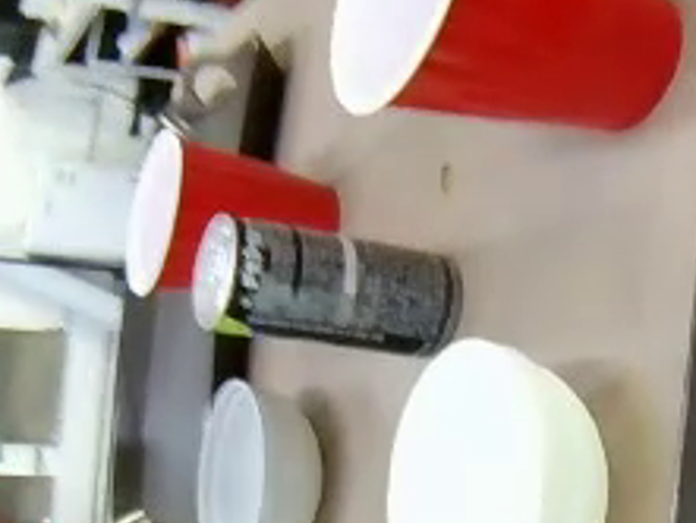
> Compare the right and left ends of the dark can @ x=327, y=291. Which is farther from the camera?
right
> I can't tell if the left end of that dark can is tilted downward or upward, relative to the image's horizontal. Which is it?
up
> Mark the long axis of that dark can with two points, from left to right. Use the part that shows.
x=195, y=269 and x=457, y=315
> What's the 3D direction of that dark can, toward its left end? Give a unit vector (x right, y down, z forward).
[-0.89, -0.19, -0.42]
